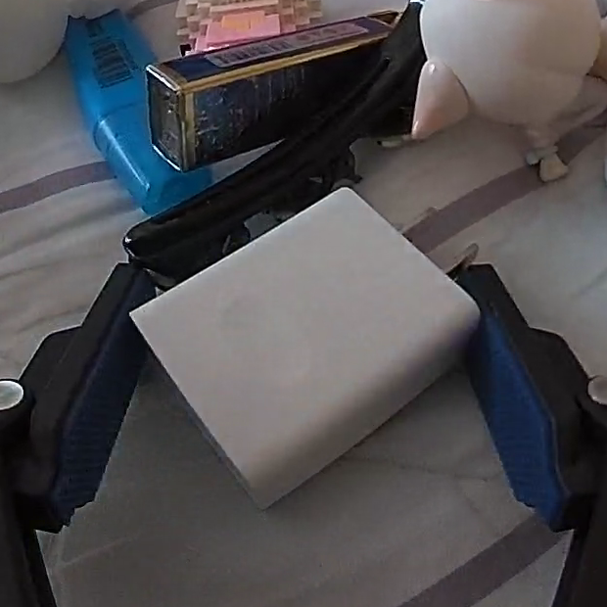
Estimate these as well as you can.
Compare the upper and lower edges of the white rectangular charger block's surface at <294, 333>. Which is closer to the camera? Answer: the lower edge
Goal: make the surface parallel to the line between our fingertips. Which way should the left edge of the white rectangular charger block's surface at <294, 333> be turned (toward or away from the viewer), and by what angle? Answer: turn it toward the viewer by 3°
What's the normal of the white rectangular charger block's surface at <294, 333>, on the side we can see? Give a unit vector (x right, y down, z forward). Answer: x=-0.04, y=-0.48, z=-0.88
